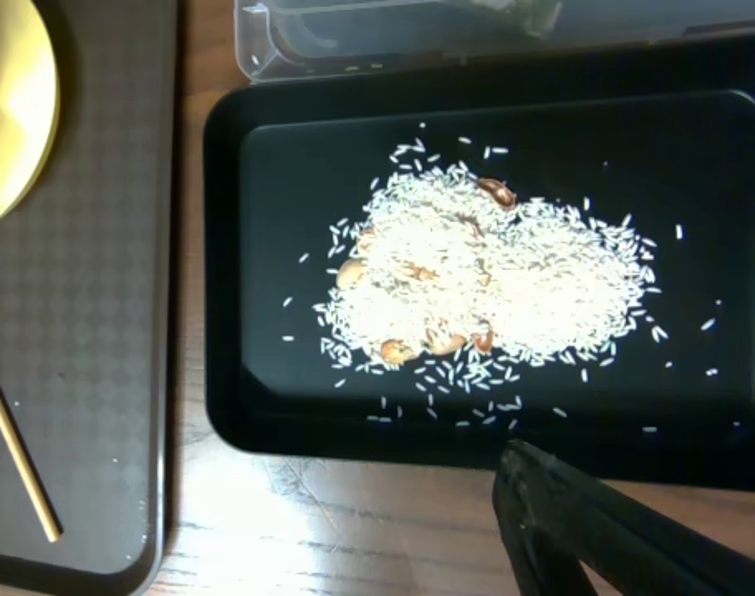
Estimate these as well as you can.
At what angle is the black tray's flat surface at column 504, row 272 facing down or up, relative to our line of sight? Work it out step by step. Normal (right, down, forward): [0.02, 0.05, -1.00]
Result: 1 degree down
